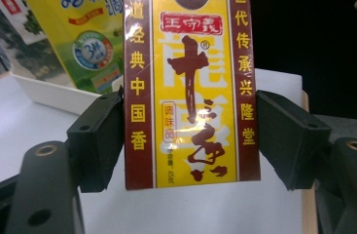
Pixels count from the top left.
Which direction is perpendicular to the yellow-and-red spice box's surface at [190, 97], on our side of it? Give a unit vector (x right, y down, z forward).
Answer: (0.12, -0.10, -0.99)
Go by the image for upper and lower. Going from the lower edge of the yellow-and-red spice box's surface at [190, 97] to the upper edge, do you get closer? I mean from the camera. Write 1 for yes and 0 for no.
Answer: 0
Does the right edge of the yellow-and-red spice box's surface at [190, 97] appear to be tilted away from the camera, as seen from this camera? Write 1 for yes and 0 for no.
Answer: 1
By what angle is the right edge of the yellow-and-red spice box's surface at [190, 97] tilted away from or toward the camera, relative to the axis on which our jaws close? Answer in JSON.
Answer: {"direction": "away", "degrees": 6}
